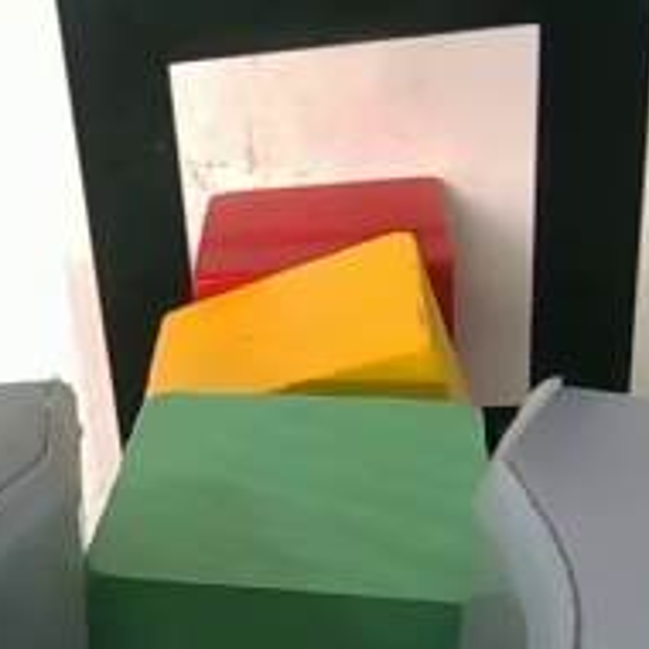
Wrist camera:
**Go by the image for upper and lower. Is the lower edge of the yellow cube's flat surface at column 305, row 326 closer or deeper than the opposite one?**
closer

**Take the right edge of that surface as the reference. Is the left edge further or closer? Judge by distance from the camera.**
further

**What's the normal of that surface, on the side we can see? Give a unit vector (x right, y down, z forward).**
(-0.31, -0.81, -0.50)

